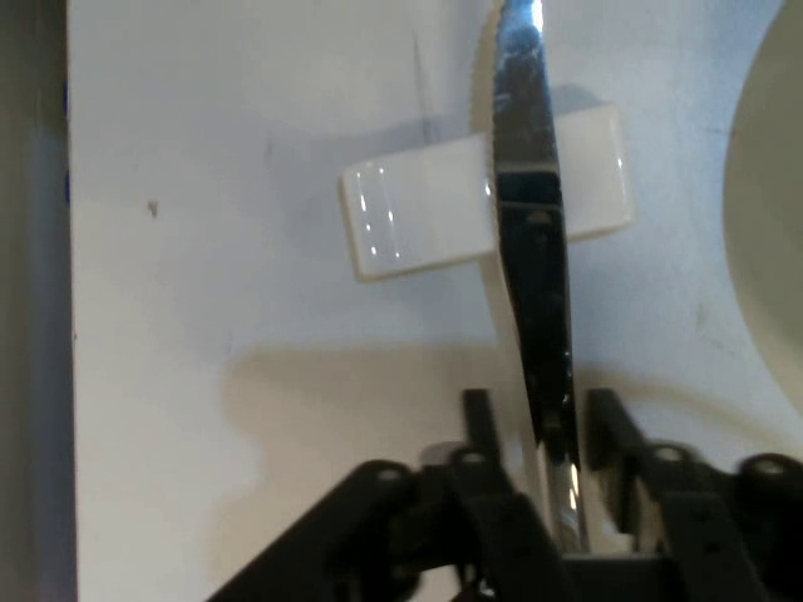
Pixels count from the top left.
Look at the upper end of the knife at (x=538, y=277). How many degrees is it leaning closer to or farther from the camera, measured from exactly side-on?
2 degrees closer.
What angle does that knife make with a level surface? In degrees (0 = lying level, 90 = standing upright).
1 degree.
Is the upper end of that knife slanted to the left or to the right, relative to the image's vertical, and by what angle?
6 degrees left.
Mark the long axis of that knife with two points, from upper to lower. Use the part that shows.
(x=508, y=0) and (x=570, y=551)
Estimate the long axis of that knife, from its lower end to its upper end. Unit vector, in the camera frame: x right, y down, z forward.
[-0.12, -0.99, -0.04]
